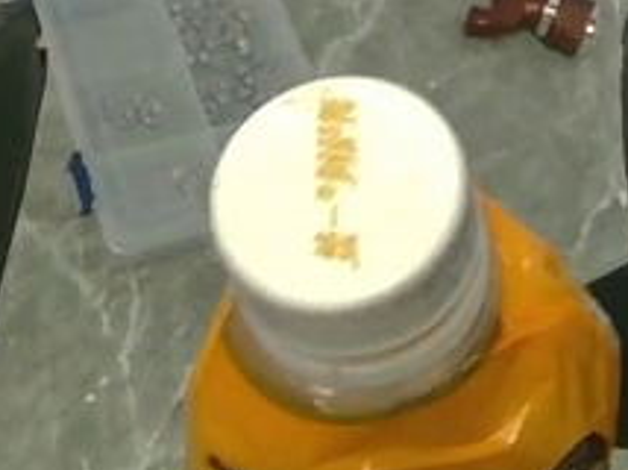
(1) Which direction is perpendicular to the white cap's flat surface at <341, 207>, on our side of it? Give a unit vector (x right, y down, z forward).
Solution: (-0.22, -0.33, -0.92)
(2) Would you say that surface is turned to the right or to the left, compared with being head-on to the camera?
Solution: Left
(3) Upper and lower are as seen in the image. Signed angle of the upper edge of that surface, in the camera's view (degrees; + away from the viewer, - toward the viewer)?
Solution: 21
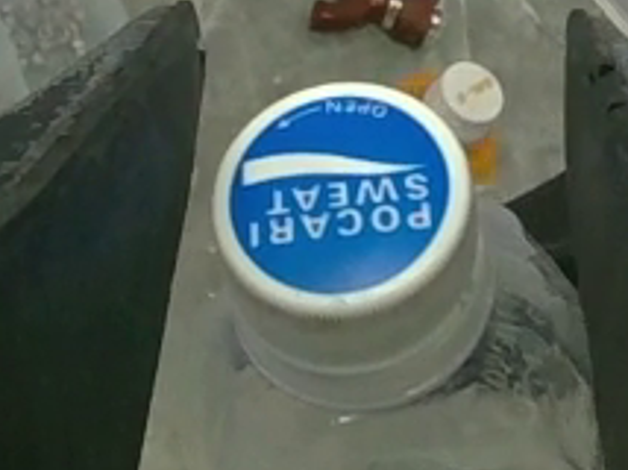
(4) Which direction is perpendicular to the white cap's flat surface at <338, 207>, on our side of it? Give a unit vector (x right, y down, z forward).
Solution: (-0.14, -0.39, -0.91)
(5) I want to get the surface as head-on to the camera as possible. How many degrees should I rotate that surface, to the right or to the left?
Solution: Turn it right by 8 degrees
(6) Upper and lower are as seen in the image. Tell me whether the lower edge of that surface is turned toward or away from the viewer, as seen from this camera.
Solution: Toward
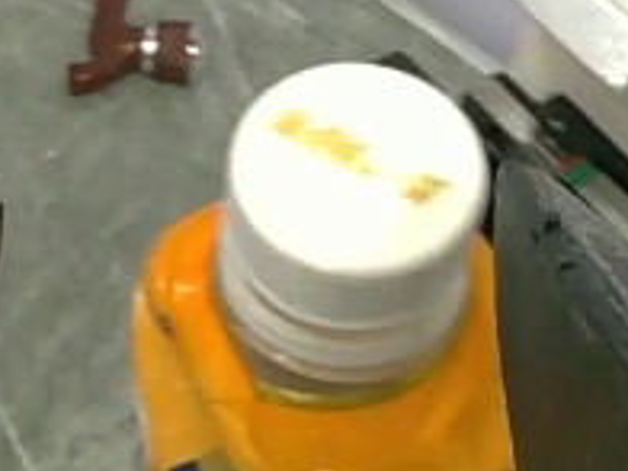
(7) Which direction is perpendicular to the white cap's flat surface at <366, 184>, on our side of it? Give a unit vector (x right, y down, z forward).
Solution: (0.06, -0.42, -0.91)
